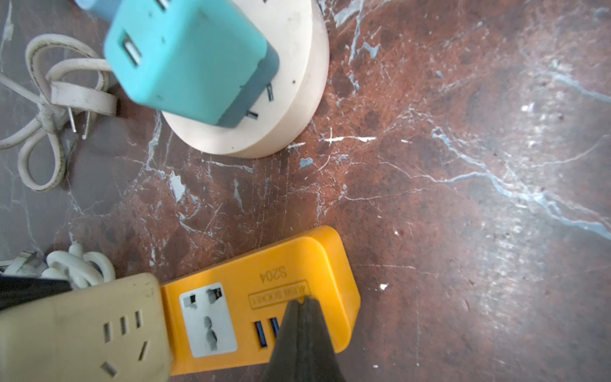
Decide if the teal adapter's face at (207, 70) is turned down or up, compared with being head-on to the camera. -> down
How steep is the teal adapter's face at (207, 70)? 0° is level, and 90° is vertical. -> 89 degrees
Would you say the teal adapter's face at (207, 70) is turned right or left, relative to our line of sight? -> right
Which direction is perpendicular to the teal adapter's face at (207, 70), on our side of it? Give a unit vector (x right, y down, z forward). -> (0.61, 0.77, -0.18)
